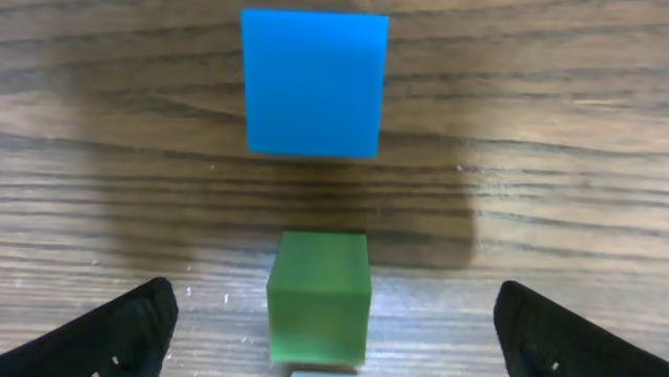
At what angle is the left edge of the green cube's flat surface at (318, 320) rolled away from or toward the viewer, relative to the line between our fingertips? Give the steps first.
Normal (right, down, forward): (-0.02, 0.37, -0.93)
Line between the fingertips: (1.00, 0.02, 0.00)
Result: 0°

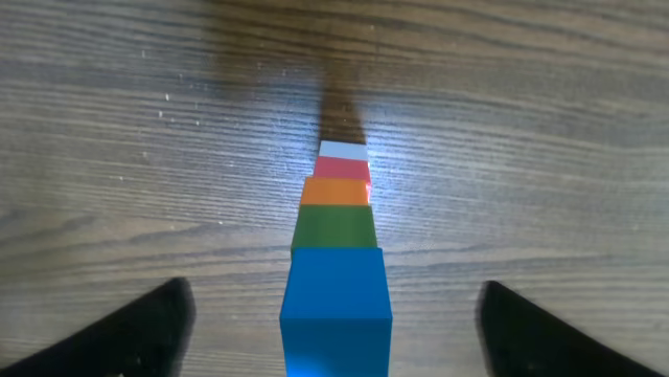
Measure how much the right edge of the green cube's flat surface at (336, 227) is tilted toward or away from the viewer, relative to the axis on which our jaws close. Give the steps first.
Normal (right, down, forward): (-0.01, -0.78, -0.62)
Line between the fingertips: (1.00, 0.02, 0.00)
Result: 1° toward the viewer

